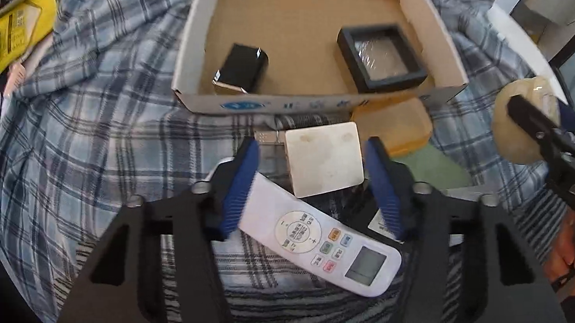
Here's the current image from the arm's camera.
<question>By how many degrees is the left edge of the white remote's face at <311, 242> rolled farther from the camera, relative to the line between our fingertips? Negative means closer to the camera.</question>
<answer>-2</answer>
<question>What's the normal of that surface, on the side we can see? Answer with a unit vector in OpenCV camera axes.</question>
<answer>(-0.04, -0.24, -0.97)</answer>
